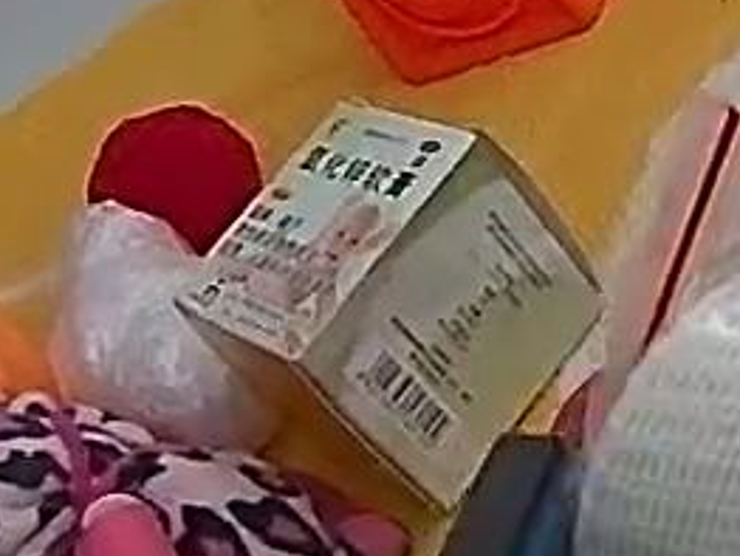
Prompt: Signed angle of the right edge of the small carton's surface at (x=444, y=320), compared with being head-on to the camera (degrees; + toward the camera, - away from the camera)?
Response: -35

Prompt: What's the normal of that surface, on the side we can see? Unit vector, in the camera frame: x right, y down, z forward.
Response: [0.52, 0.18, -0.83]

